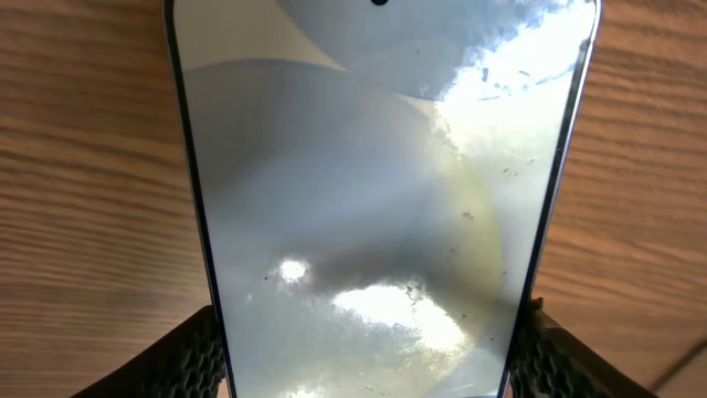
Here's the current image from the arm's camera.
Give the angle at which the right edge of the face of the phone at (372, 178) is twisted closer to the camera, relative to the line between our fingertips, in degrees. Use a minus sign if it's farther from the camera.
0
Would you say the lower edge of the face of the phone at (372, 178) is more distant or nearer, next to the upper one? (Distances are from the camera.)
more distant
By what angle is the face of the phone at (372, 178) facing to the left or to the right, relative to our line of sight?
right by 3°
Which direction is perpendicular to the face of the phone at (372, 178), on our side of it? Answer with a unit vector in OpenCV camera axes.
[0.00, 0.35, -0.94]
